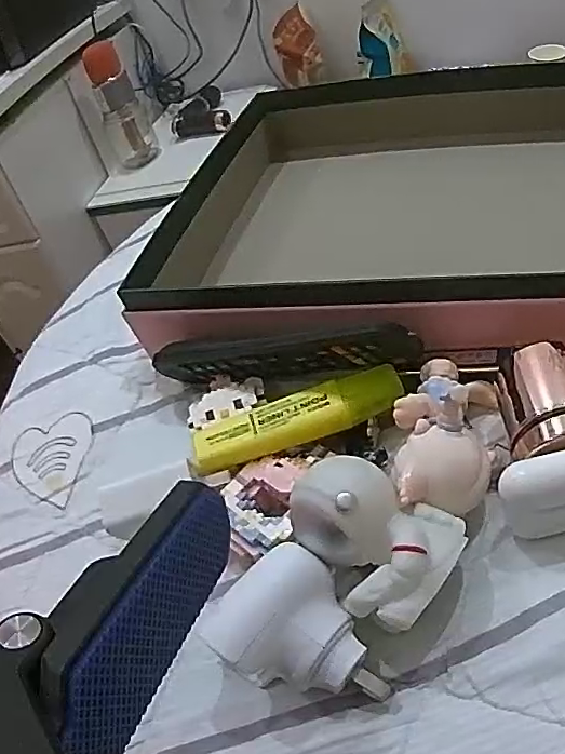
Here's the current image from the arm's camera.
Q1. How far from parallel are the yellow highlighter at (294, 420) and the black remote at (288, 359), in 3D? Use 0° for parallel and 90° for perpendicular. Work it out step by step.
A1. Ends: right (401, 381); left (187, 458)
Axis, left to right (right, down, forward): [0.94, -0.34, -0.05]
Other ends: right (425, 347); left (153, 370)
Other axis, left to right: [0.86, -0.07, -0.50]
Result: 31°

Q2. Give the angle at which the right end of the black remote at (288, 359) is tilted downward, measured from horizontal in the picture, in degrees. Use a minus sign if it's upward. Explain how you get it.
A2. Ends: right (425, 347); left (153, 370)
Result: -5

